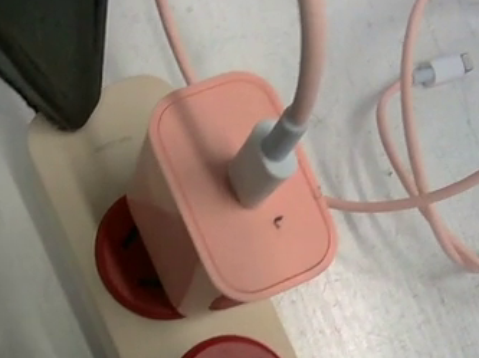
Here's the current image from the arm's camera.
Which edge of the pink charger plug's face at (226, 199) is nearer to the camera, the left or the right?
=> left
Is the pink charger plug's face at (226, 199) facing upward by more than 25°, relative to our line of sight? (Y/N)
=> N
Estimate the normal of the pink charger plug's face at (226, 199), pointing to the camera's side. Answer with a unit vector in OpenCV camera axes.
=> [0.27, -0.30, -0.92]
